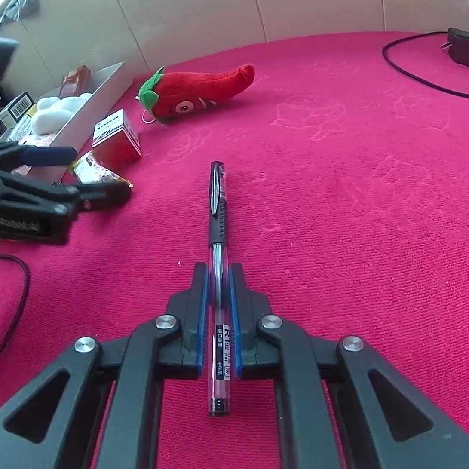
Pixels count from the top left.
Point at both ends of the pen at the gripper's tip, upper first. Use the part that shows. column 217, row 161 and column 222, row 415
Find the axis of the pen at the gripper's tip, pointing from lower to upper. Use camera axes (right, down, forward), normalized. [-0.05, -0.82, 0.58]
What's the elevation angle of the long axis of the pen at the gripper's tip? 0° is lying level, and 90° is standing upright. 1°
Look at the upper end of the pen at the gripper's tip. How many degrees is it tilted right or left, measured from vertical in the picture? left by 1°
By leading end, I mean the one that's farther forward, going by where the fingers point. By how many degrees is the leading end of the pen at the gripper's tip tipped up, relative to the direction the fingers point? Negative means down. 33
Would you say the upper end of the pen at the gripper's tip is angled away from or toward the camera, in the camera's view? away from the camera
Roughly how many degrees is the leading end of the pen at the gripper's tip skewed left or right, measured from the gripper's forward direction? left by 1°
